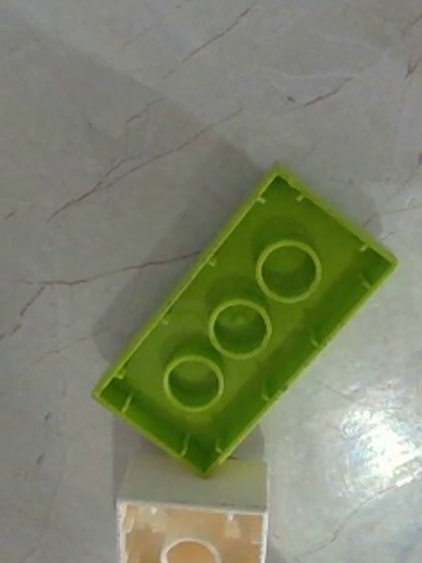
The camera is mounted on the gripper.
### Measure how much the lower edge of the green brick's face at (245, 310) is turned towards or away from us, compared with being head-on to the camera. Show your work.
Normal (right, down, forward): (-0.06, 0.32, -0.94)
Result: 21 degrees away from us

